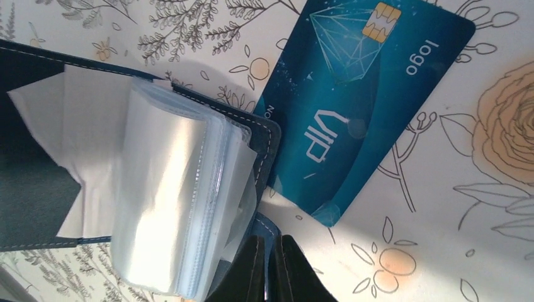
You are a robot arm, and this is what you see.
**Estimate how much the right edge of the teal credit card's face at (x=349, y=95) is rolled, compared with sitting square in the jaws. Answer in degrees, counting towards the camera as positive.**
22

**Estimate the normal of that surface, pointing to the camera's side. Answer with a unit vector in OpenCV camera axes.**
(-0.40, 0.16, -0.90)

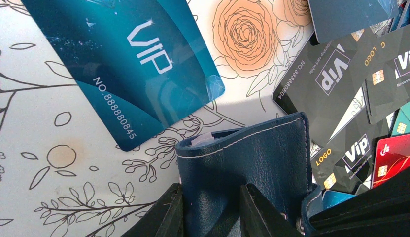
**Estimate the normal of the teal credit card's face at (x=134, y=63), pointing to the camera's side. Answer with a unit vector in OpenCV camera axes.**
(0.40, 0.11, -0.91)

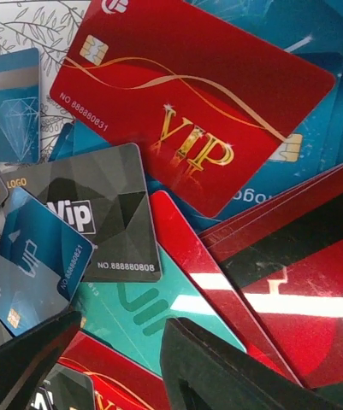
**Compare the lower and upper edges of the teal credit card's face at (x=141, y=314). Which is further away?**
Lower

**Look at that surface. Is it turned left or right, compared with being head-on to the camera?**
Left

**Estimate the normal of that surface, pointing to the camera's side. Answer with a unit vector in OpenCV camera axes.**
(-0.39, 0.22, -0.89)

